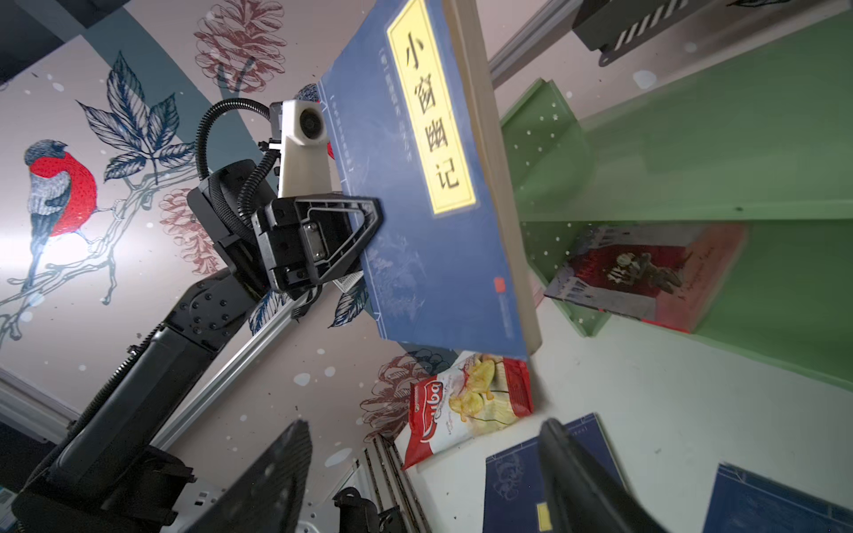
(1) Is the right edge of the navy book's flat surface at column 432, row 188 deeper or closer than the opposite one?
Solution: Closer
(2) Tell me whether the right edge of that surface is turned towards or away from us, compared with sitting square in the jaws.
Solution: Towards
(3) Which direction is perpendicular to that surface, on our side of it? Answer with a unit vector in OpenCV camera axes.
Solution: [-0.68, 0.27, -0.68]
